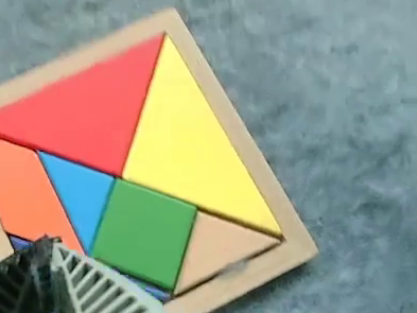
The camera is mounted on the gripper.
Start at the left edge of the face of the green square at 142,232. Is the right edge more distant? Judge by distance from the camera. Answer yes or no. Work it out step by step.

Normal (right, down, forward): (0.28, -0.29, -0.92)
Result: yes

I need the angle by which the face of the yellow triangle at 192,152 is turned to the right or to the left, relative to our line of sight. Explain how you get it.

Normal (right, down, forward): (0.29, -0.28, -0.91)
Result: right by 16 degrees

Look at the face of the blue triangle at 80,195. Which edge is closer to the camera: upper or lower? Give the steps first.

Normal (right, down, forward): (0.28, -0.29, -0.92)
Result: lower

